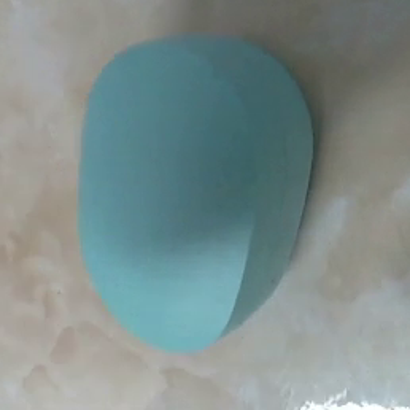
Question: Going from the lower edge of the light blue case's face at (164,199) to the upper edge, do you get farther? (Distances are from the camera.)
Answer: No

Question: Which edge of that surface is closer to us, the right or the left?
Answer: Right

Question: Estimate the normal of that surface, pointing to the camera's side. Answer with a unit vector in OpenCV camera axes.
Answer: [-0.58, 0.26, -0.77]

